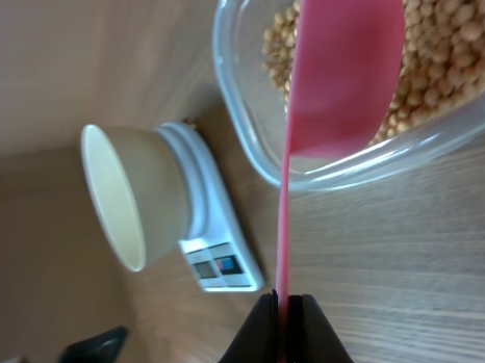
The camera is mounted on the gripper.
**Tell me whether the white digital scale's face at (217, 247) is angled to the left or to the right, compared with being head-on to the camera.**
to the left

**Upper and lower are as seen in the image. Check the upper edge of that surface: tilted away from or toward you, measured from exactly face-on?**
toward me

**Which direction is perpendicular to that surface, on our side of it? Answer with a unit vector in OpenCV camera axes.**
[-0.77, 0.35, -0.53]

